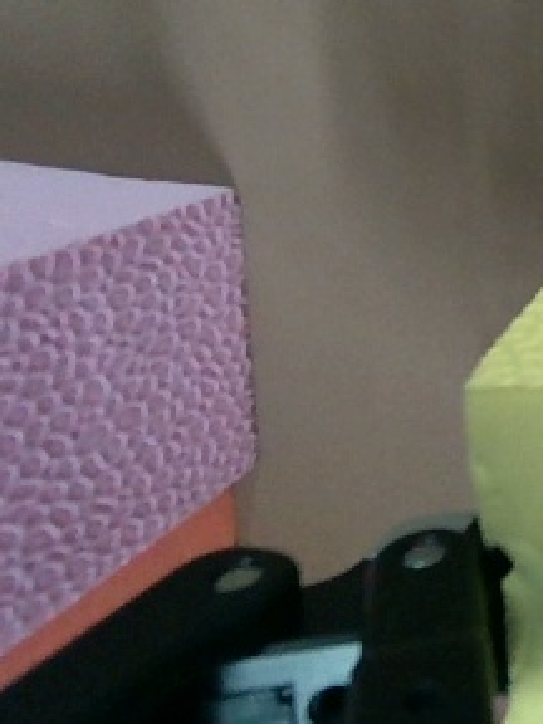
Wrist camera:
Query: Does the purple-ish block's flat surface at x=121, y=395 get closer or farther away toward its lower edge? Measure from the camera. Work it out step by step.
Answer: Normal (right, down, forward): [0.80, 0.14, -0.58]
Result: farther away
